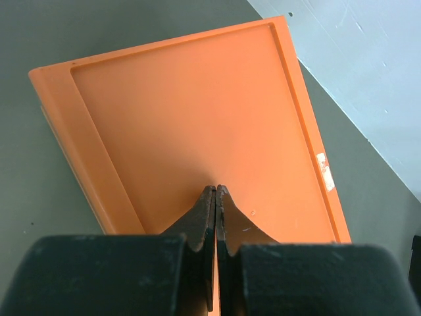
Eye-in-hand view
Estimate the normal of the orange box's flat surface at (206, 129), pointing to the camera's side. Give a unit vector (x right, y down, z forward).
x=0.46, y=-0.01, z=-0.89
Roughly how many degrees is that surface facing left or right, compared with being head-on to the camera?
right by 27 degrees
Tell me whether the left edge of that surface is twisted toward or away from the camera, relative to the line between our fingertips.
toward the camera
